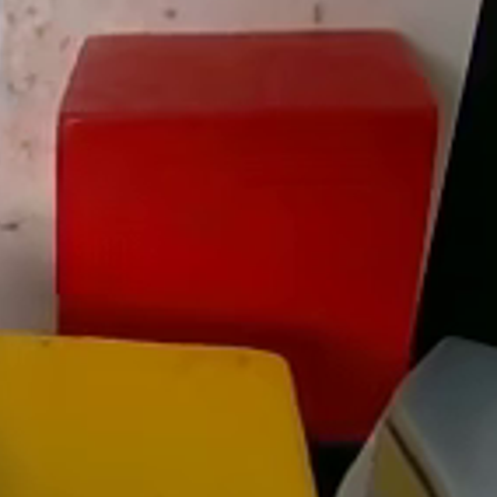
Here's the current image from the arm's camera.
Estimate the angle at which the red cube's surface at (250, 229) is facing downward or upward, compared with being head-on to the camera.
17° down
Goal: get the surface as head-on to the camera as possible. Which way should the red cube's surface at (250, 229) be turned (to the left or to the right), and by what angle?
turn it 4° left
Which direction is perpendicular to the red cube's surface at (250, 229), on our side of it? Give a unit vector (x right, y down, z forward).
(0.07, 0.31, -0.95)
